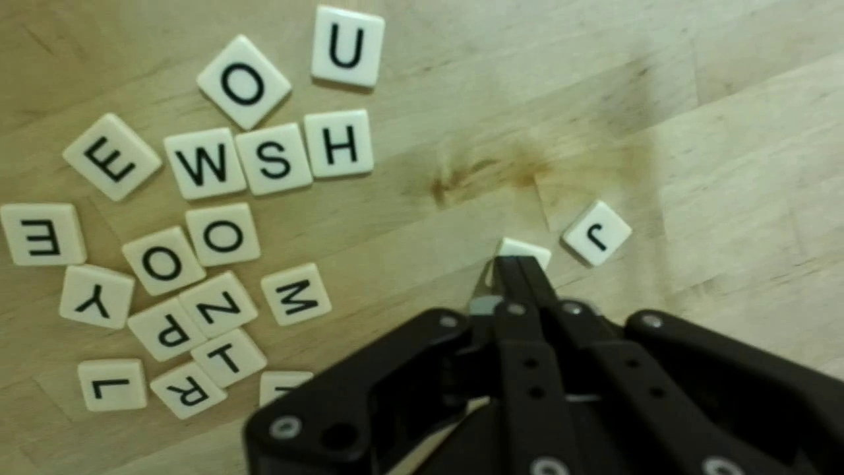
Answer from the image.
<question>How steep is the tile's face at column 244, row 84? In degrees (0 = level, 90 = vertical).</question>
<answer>0°</answer>
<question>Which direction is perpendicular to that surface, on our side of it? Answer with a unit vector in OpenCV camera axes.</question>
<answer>[0.15, 0.38, -0.91]</answer>
